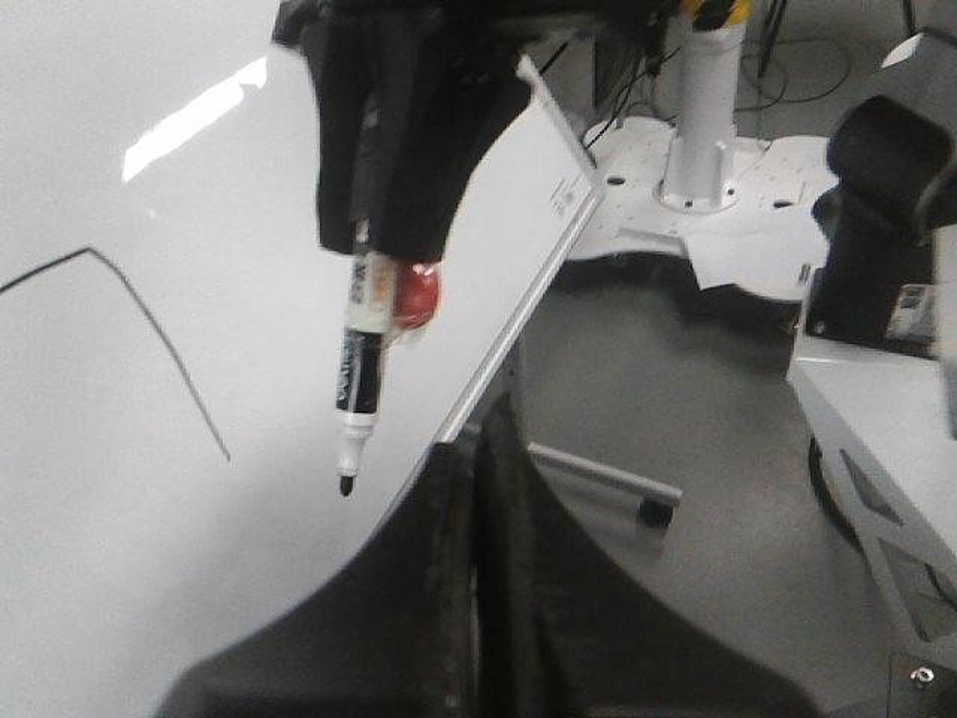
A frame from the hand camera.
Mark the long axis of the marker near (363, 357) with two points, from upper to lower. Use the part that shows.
(379, 222) and (347, 496)
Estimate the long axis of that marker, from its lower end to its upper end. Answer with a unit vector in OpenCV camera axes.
[0.14, -0.97, -0.18]
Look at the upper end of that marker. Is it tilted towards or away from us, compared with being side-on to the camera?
Towards.
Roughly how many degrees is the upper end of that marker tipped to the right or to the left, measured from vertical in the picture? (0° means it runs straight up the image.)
7° right.
